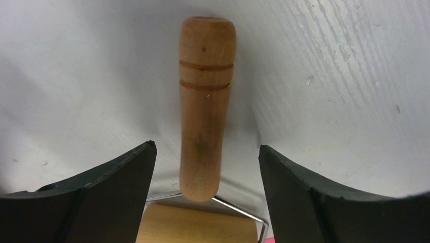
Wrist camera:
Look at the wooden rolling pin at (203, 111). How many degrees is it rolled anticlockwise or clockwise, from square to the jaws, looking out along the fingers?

3° clockwise.

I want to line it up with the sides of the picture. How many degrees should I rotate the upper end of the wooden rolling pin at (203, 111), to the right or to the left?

Turn it 2° left.

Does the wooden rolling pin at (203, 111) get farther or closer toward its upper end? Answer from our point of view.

Closer.

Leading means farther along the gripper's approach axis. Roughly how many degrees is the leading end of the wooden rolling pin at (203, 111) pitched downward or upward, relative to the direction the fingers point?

68° up.

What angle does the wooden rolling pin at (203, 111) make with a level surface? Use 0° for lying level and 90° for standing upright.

2°.

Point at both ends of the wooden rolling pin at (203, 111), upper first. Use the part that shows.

(207, 17) and (200, 201)

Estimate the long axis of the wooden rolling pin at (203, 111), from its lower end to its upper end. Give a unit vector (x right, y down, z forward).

(0.06, -0.88, -0.47)

